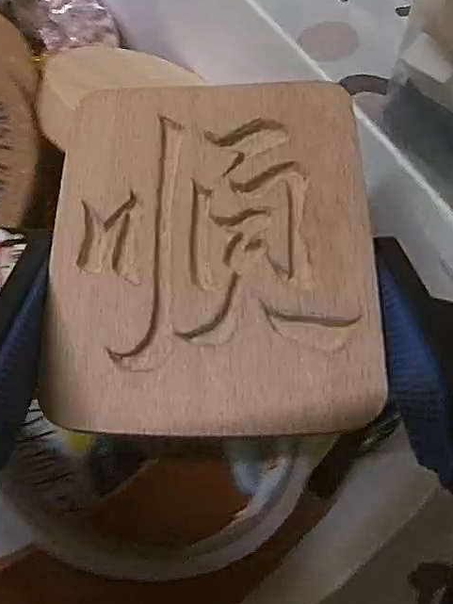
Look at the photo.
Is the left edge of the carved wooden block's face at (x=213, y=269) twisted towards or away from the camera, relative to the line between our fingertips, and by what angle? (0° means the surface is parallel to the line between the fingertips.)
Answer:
Away by 3°
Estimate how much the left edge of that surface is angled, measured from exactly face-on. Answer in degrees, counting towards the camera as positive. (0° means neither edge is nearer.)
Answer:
-2
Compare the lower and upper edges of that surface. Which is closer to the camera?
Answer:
Lower
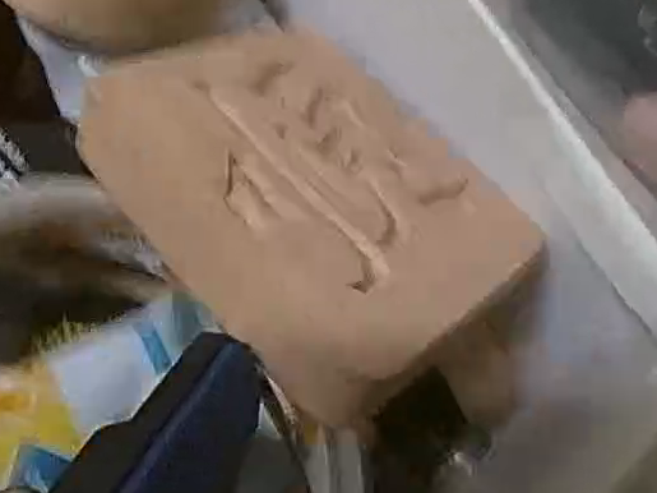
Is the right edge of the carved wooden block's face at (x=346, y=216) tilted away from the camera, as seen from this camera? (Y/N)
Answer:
Y
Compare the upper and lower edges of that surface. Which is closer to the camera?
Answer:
Lower
